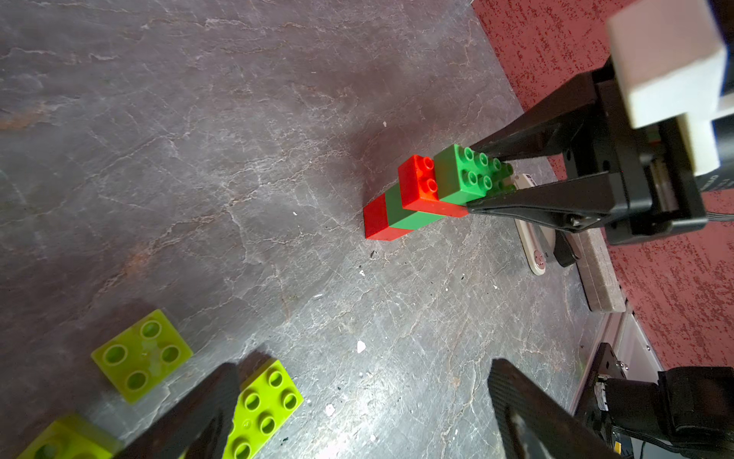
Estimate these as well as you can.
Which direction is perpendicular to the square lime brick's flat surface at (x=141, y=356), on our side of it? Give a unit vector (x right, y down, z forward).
x=0.52, y=-0.34, z=-0.78
